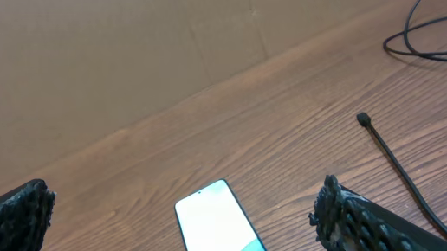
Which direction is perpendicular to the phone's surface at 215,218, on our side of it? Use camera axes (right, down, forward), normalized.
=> [-0.32, -0.78, -0.53]
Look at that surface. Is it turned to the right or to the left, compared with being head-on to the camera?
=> Left.
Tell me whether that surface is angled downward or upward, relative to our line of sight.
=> Up.
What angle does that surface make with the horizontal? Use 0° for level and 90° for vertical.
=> 0 degrees.
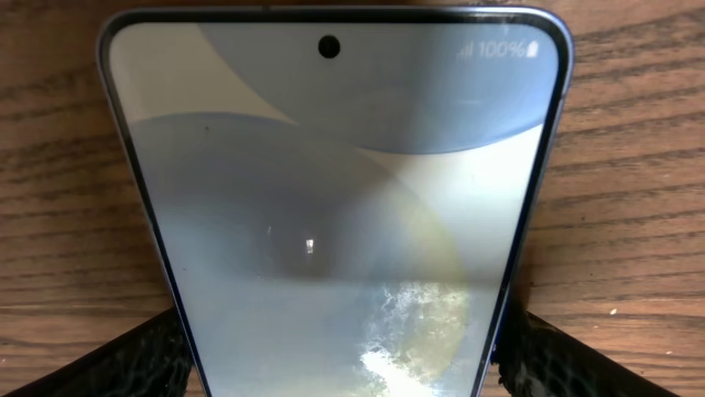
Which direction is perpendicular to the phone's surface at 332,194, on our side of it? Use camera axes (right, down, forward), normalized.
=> [-0.03, 0.45, -0.89]
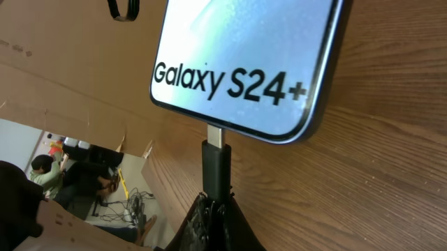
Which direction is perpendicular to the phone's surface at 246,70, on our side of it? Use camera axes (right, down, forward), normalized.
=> [-0.62, -0.10, -0.78]
